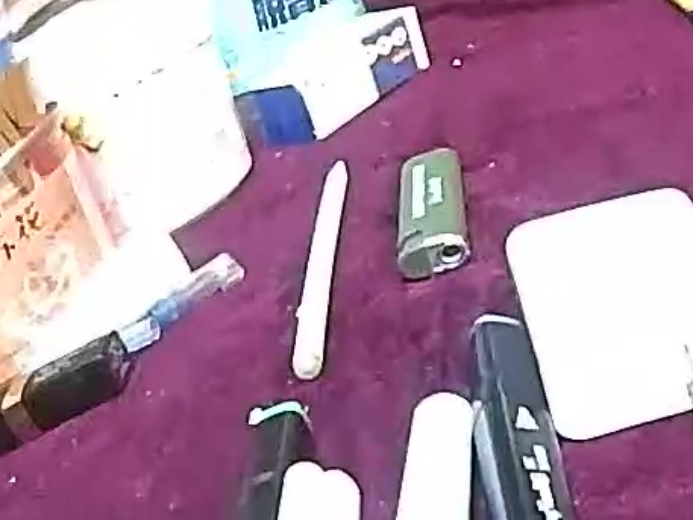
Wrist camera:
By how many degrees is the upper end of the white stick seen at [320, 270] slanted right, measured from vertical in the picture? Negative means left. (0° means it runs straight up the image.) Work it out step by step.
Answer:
Ends: upper [341, 159]; lower [304, 381]
Result: 9
